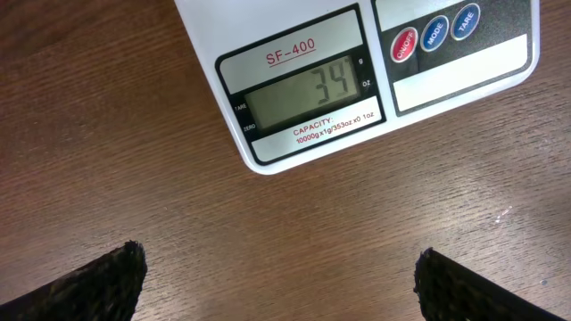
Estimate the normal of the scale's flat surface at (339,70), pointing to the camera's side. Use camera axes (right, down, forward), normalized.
x=0.06, y=0.34, z=-0.94
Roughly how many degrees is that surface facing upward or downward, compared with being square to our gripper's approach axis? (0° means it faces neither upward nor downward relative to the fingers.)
up by 6 degrees
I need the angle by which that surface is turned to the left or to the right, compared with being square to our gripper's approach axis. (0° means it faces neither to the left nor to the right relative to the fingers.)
right by 4 degrees
